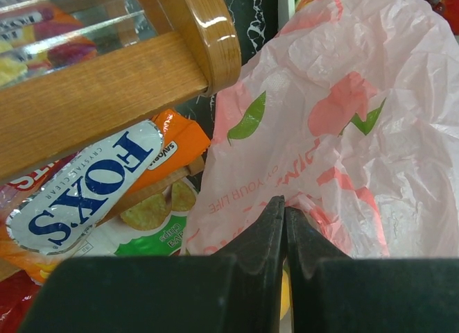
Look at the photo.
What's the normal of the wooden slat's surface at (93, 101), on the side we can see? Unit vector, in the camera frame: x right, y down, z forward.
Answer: x=0.25, y=-0.04, z=-0.97
